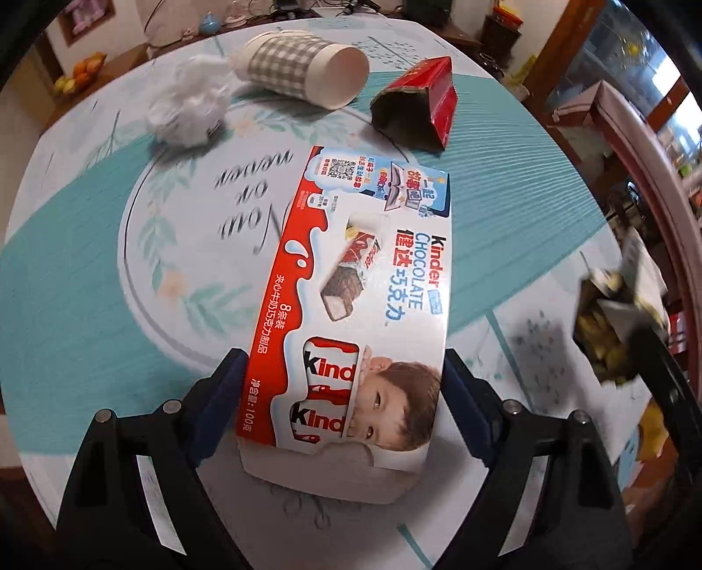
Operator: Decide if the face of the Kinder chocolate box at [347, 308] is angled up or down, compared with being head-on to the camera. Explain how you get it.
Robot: Normal (right, down, forward): [0.02, -0.30, -0.95]
Result: Up.
